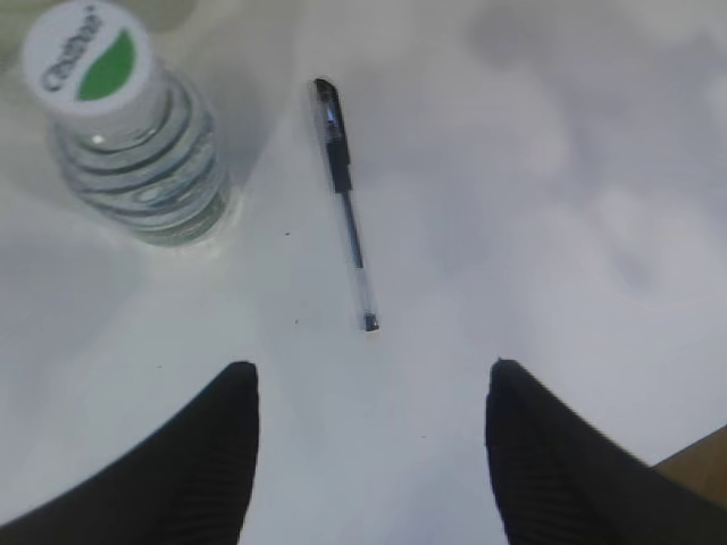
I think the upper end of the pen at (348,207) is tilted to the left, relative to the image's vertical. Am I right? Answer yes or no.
Yes

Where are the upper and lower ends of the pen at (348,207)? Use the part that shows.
(324,77) and (371,331)

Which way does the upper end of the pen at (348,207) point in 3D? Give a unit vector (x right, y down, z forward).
[-0.18, -0.98, -0.02]

